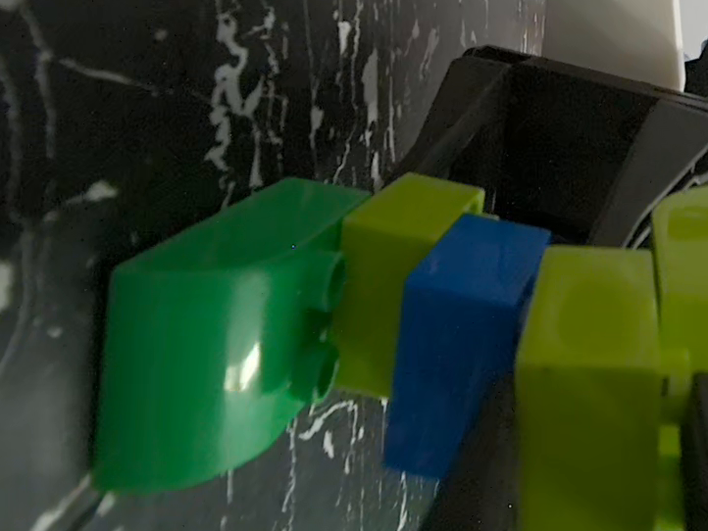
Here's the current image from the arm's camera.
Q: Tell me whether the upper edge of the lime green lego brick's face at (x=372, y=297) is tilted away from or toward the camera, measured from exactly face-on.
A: Toward.
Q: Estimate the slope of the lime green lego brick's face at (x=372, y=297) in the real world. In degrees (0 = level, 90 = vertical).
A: 85°.
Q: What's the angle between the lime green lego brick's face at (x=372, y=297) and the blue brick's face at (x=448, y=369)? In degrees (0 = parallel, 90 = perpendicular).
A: 8°.
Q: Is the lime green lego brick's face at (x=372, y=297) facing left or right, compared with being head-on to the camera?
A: Left.
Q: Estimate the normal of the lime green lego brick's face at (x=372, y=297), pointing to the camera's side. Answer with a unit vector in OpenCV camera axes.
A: (-0.46, 0.33, -0.82)
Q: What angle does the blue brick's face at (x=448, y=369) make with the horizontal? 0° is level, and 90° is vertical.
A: 87°.
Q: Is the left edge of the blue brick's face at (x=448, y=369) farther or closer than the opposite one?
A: Farther.
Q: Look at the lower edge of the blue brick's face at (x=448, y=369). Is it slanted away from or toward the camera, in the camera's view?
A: Away.
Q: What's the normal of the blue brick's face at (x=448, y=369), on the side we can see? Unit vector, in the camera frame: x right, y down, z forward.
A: (-0.43, 0.46, -0.78)
